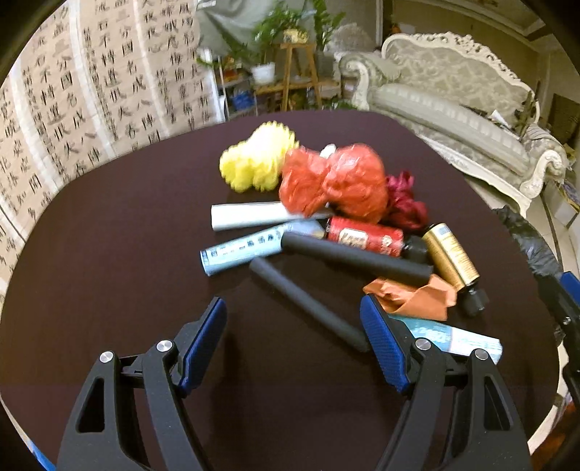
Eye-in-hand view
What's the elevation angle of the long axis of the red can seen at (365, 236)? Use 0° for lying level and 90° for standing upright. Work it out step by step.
Ends: right (403, 246); left (326, 226)
Axis, left to right (right, down, forward): (0.94, 0.23, -0.23)
Up: (-0.05, -0.65, -0.76)
Result: 1°.
